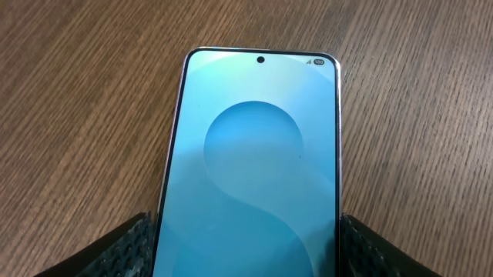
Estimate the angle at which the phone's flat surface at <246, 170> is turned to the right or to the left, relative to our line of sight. left by 3°
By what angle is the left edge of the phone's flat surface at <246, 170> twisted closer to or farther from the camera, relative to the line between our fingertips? farther by 3°
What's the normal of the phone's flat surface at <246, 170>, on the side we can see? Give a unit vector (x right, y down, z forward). (-0.05, -0.26, -0.96)
